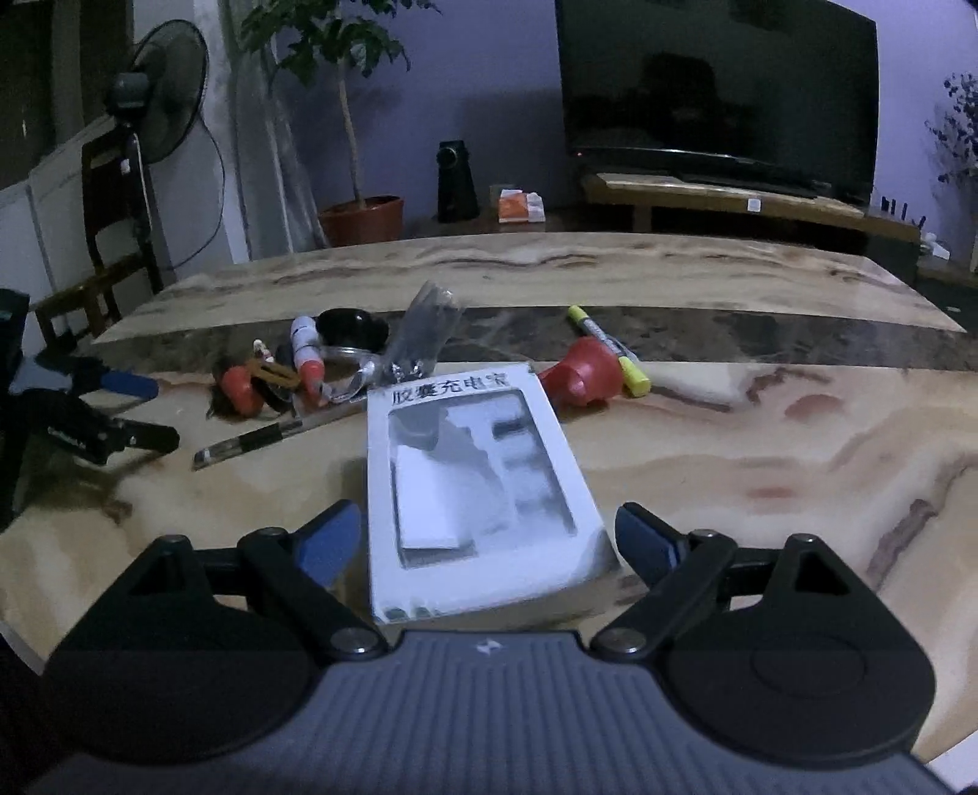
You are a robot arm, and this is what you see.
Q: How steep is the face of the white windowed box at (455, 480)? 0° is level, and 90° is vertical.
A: 3 degrees.
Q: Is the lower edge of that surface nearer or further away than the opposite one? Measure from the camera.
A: Nearer.
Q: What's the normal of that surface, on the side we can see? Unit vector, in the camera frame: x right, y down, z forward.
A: [-0.05, -0.81, -0.59]
